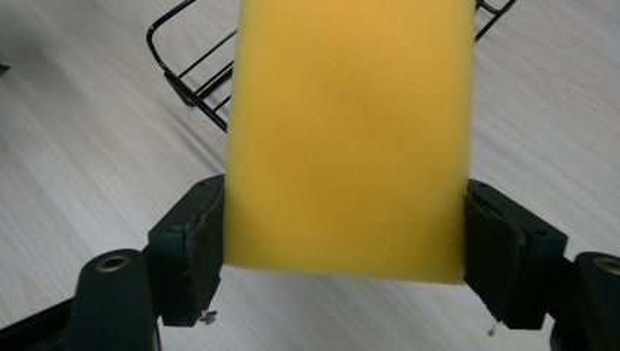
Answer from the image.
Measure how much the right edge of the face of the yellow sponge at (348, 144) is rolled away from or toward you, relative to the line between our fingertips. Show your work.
Normal (right, down, forward): [-0.05, -0.02, -1.00]
Line between the fingertips: [1.00, 0.01, 0.01]
Result: 4° toward
